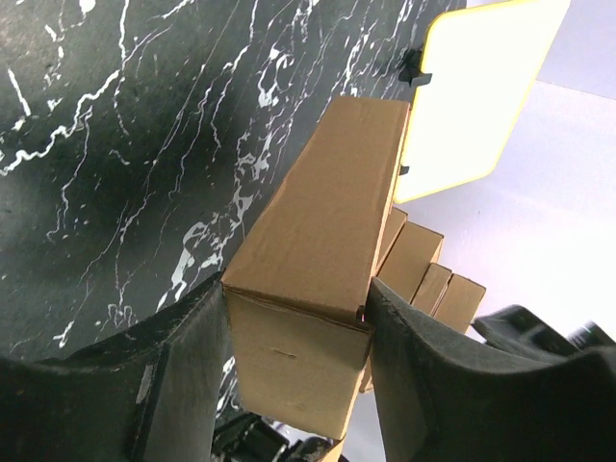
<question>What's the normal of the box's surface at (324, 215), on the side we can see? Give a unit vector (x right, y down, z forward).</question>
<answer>[0.02, -0.74, -0.67]</answer>
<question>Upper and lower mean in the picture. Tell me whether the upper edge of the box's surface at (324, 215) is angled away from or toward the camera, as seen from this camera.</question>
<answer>away from the camera</answer>
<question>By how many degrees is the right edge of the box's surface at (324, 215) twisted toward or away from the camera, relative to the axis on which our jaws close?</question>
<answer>1 deg away from the camera</answer>
